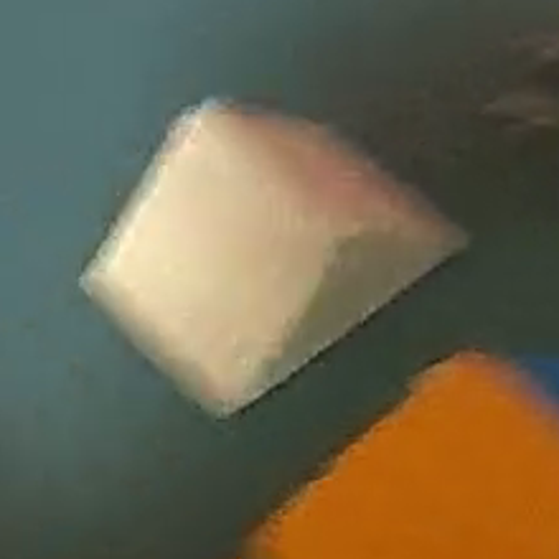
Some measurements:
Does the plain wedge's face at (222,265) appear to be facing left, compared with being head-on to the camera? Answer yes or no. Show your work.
Normal (right, down, forward): x=-0.55, y=-0.08, z=-0.83
Result: Yes.
